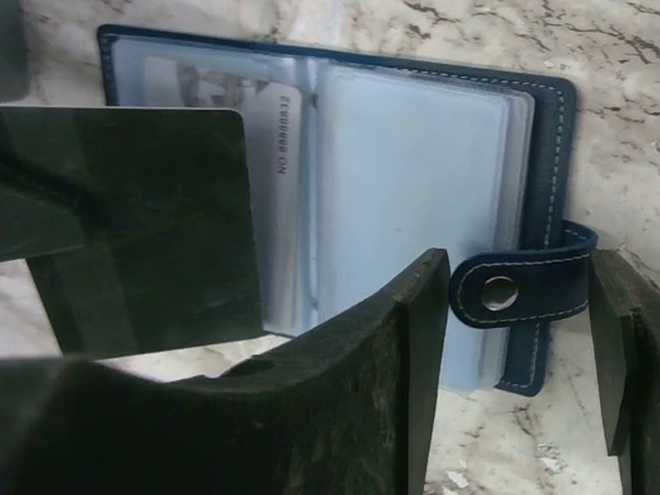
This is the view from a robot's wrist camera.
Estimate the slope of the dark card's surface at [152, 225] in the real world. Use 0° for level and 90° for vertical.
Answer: 40 degrees
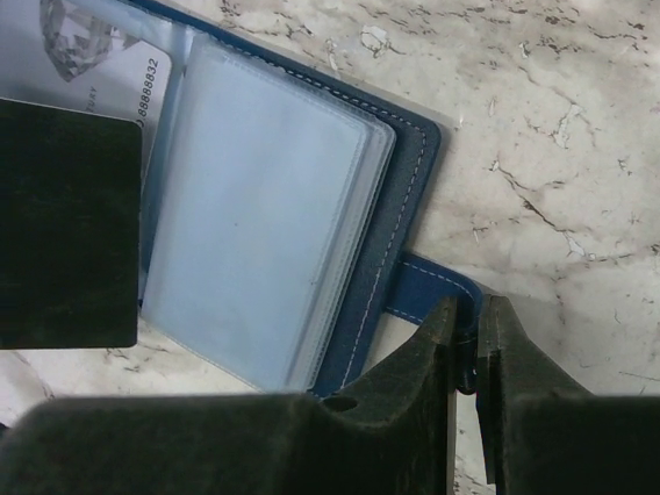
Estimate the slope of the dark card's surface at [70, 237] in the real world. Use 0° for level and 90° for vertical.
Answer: 39 degrees
